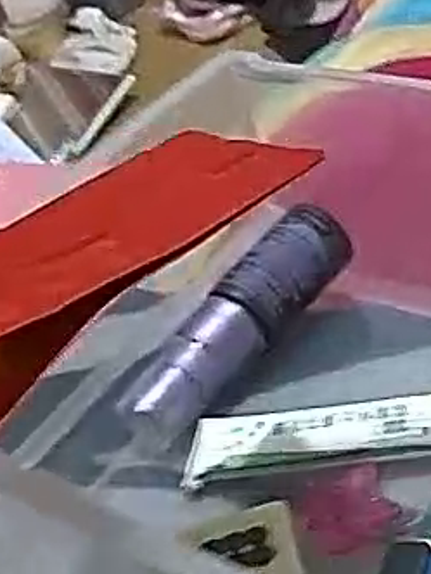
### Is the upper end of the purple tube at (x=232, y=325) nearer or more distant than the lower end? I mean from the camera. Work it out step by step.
Ends: upper (x=331, y=214); lower (x=136, y=436)
Axis, lower to upper (right, down, forward): (0.64, -0.69, 0.33)
Result: More distant.

